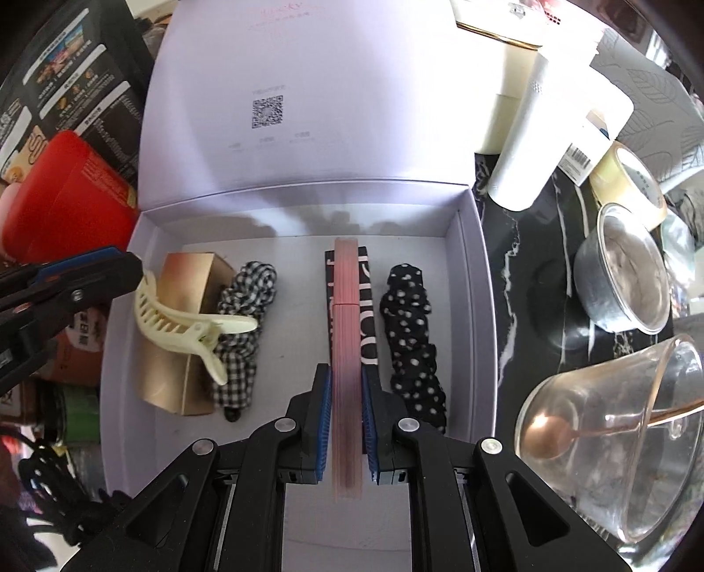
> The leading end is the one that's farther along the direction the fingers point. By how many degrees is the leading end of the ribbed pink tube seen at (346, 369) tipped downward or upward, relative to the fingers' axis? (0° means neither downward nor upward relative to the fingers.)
59° up
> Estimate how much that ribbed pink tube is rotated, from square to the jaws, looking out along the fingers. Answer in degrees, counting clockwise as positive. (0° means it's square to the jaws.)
-1
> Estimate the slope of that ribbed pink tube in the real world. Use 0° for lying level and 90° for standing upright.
0°
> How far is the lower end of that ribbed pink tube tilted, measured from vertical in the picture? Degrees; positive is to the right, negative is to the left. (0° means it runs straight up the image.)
1
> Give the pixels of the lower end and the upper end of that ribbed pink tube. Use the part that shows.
(347, 499) and (345, 238)
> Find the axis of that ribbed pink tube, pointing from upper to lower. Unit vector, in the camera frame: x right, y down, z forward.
(0.02, 0.94, -0.33)
